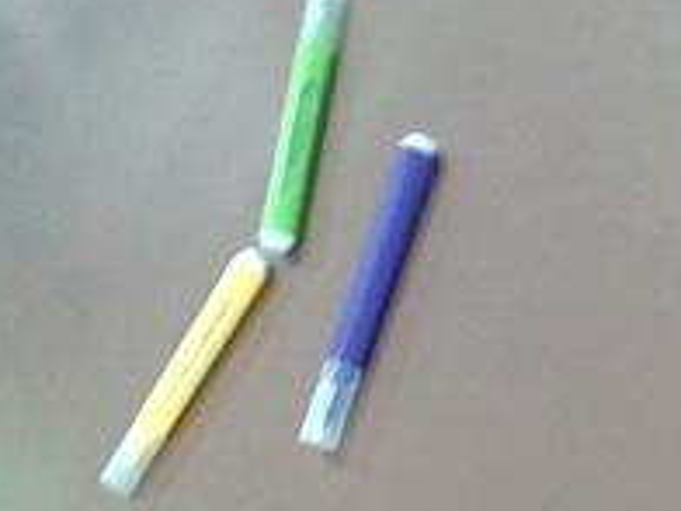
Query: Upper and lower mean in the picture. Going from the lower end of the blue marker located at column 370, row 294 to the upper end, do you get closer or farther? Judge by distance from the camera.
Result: Farther
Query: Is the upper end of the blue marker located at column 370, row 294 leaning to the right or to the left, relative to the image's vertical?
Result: To the right
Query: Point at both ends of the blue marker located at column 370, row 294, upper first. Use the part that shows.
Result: column 428, row 136 and column 315, row 448
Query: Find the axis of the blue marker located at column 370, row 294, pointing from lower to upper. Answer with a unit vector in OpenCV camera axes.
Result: x=0.36, y=-0.92, z=0.16
